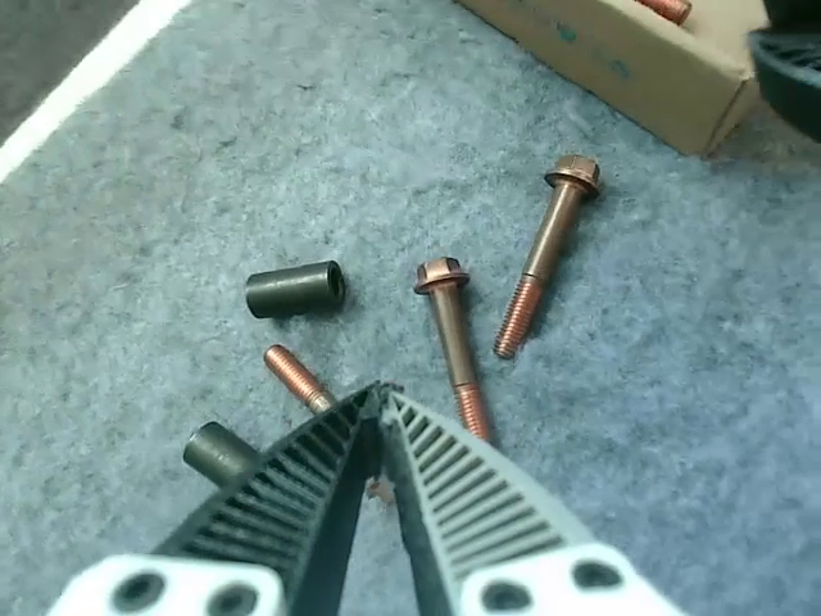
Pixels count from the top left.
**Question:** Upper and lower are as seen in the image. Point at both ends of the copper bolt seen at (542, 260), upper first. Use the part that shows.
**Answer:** (584, 157) and (502, 358)

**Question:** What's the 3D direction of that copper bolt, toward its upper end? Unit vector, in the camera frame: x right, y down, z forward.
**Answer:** (0.39, -0.92, 0.06)

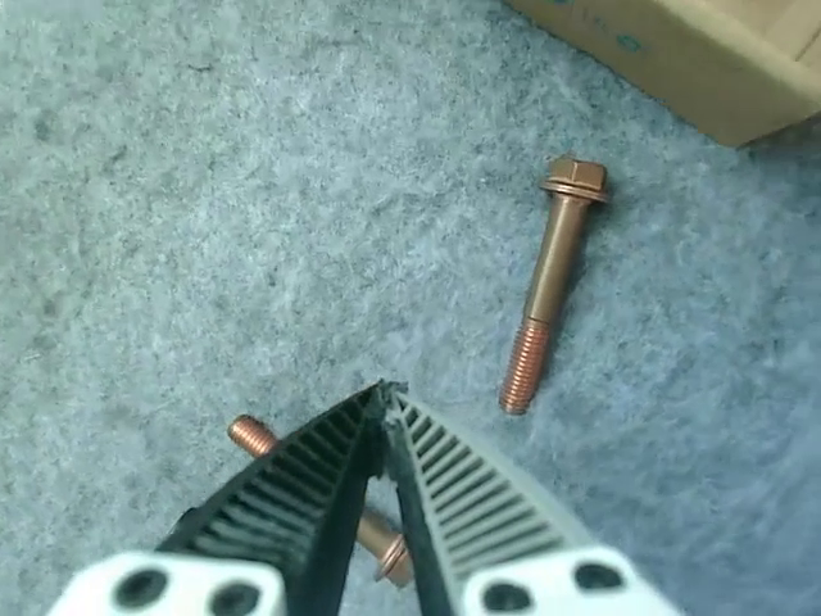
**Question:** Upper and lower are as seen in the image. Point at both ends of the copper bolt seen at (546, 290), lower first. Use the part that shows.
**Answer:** (513, 414) and (582, 160)

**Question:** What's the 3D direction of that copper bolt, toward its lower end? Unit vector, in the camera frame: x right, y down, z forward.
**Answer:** (-0.21, 0.95, 0.21)

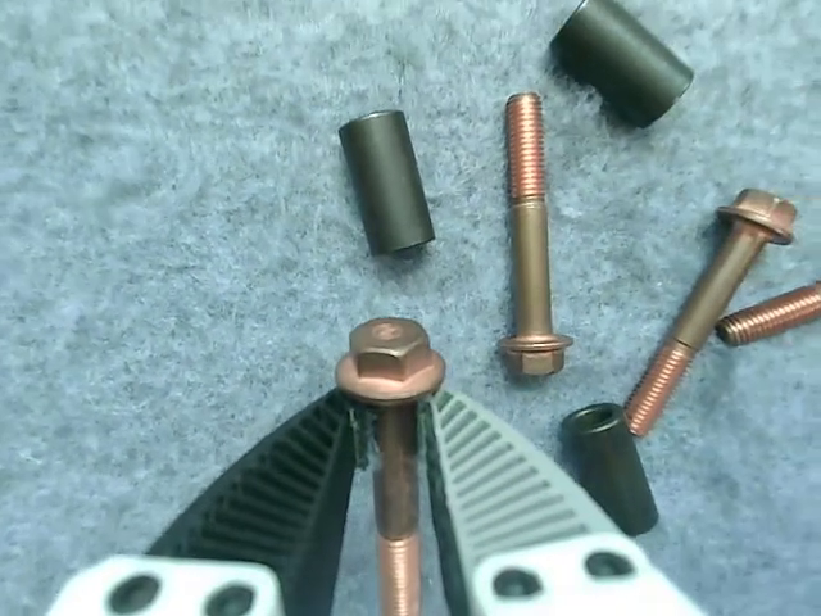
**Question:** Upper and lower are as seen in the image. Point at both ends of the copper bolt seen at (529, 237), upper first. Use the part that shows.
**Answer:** (524, 93) and (534, 374)

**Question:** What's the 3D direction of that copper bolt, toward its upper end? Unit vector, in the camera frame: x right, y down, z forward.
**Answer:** (-0.04, -1.00, -0.03)

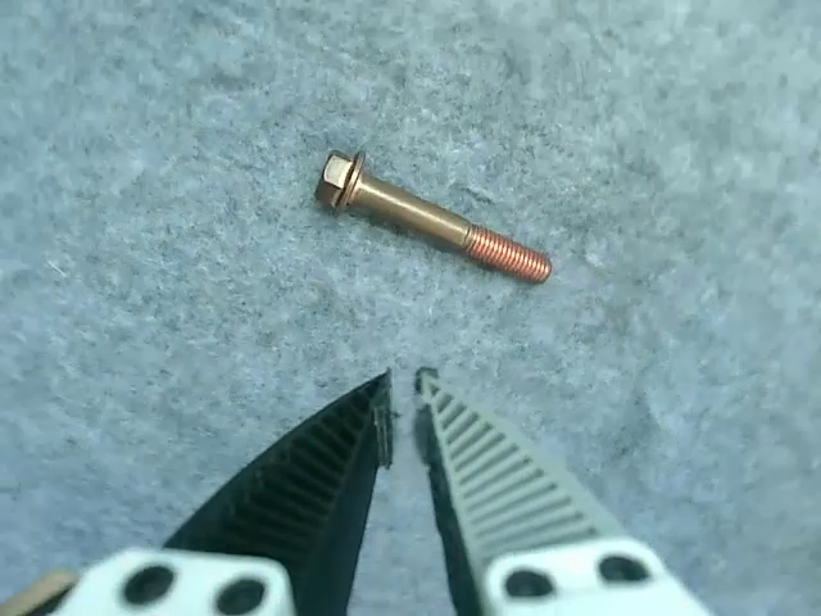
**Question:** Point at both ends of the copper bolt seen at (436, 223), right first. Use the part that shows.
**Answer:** (549, 274) and (322, 172)

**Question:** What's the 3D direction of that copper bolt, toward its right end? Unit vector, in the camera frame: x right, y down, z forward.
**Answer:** (0.90, 0.36, 0.25)

